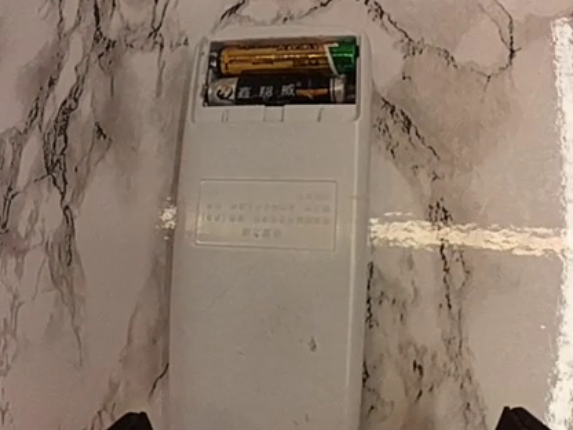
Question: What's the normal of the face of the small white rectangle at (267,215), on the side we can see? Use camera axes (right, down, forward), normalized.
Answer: [-0.20, -0.14, -0.97]

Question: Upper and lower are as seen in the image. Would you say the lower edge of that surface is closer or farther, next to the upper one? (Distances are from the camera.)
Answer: closer

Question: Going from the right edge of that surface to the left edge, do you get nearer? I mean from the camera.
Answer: no

